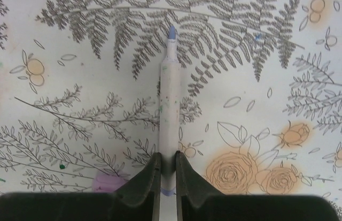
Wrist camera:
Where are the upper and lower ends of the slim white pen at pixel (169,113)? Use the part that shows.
(172,25) and (166,195)
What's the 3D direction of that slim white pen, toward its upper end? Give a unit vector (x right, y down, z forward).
(0.03, -0.98, -0.19)
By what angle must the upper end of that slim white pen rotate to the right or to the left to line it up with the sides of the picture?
Turn it to the left by 2 deg
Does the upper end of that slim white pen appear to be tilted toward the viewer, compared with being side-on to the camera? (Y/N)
Y
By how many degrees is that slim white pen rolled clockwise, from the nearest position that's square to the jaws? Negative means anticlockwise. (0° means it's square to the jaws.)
2
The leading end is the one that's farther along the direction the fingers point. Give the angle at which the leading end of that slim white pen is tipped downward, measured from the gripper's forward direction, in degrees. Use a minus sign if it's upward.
-56
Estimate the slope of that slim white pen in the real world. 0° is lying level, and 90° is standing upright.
2 deg
